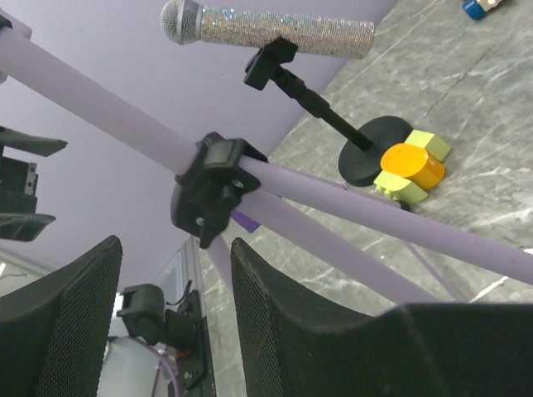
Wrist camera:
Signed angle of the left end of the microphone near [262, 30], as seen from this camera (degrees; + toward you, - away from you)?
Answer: 2
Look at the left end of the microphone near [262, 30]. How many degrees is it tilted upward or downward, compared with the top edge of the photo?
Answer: 3 deg upward
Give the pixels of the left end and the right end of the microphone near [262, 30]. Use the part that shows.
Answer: [160, 25] and [373, 38]
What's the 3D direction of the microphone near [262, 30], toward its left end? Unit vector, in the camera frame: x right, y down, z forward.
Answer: [-0.99, -0.11, -0.09]
